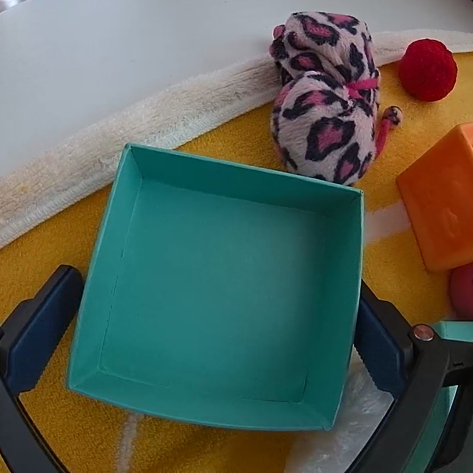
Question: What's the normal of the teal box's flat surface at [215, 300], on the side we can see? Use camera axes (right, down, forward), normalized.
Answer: x=0.15, y=-0.17, z=-0.97

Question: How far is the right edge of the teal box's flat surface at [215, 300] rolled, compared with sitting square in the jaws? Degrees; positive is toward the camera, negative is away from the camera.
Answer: -2

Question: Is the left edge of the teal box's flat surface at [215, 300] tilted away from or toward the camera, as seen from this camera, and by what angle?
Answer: 5 degrees toward the camera

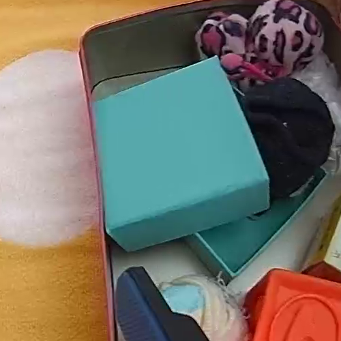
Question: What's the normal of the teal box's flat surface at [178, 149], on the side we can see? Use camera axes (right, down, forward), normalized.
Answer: x=-0.20, y=-0.47, z=-0.86

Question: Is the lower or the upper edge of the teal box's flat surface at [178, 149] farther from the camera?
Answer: The upper edge

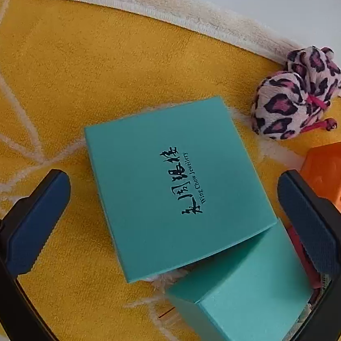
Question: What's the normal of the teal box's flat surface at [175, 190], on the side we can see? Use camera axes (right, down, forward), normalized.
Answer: x=0.12, y=-0.22, z=-0.97

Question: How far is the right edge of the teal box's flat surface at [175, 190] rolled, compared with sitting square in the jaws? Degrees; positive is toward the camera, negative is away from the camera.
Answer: -6

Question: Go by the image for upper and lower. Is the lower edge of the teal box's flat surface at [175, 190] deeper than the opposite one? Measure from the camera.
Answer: Nope

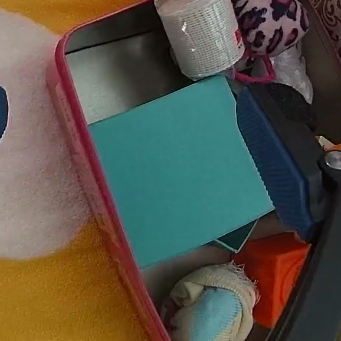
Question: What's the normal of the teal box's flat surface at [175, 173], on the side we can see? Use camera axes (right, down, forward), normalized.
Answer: x=0.16, y=0.02, z=-0.99

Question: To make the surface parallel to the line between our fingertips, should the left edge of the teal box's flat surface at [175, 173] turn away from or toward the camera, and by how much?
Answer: Turn it 1 degree away from the camera

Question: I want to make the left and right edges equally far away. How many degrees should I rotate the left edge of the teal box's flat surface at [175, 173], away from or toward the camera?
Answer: Turn it 10 degrees away from the camera

